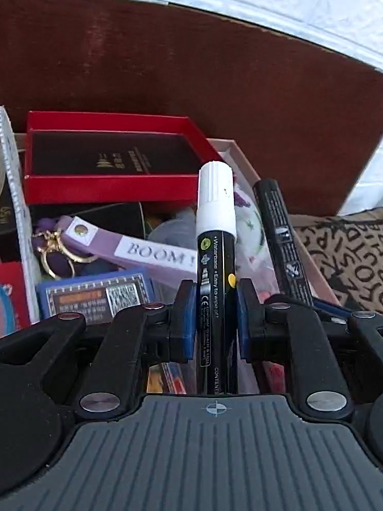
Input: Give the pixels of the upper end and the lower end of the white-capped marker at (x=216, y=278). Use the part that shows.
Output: (x=215, y=161) and (x=218, y=394)
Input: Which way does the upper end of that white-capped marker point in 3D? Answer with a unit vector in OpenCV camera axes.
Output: x=0.03, y=-0.86, z=0.52
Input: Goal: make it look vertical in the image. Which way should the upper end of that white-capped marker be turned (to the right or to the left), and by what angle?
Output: turn it to the right by 1 deg
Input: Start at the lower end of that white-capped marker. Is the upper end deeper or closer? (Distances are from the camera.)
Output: deeper
